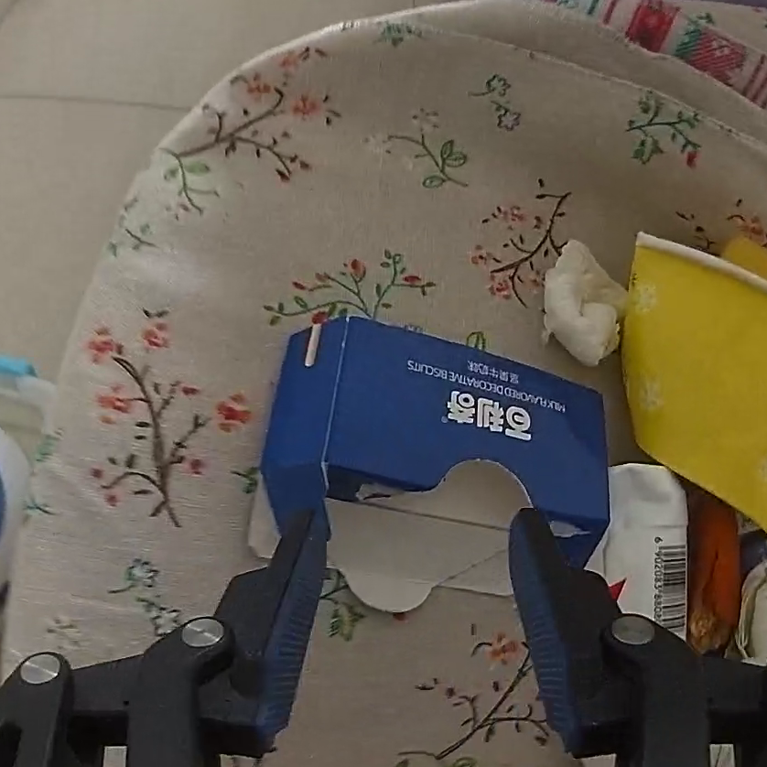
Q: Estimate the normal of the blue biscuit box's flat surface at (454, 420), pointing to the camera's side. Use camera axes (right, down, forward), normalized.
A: x=0.29, y=-0.42, z=-0.86
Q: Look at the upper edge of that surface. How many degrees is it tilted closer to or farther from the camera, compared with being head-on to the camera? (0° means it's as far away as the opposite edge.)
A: 24 degrees farther from the camera
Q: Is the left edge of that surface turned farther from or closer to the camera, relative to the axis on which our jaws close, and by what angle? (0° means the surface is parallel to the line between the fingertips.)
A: 19 degrees closer to the camera
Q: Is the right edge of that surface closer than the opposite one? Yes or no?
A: no
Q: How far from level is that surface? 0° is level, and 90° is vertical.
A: 10 degrees
